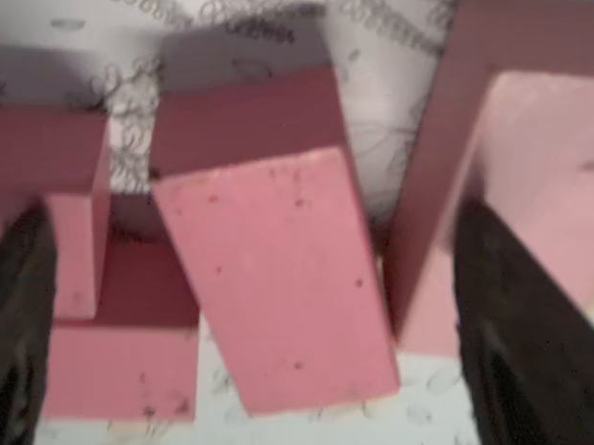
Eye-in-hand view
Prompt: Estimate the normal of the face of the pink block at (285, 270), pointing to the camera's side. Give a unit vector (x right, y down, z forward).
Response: (0.05, 0.81, -0.58)

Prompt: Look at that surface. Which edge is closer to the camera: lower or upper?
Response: the upper edge

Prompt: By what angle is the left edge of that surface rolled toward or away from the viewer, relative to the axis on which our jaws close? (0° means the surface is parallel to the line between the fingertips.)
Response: 1 deg away from the viewer

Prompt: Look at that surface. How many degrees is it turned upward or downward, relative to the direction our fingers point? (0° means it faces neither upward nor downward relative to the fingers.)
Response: 0 deg

